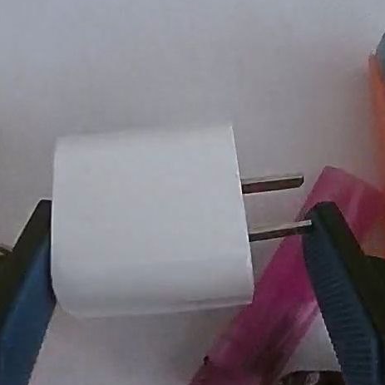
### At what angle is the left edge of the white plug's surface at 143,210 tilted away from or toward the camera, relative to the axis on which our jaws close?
6 degrees away from the camera

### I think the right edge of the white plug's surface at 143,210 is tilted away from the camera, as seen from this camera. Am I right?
No

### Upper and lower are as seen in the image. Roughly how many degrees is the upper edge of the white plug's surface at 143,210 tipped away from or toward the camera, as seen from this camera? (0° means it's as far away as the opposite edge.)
14 degrees away from the camera

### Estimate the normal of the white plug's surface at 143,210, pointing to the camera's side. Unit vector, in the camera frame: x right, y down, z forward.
x=-0.08, y=-0.27, z=-0.96

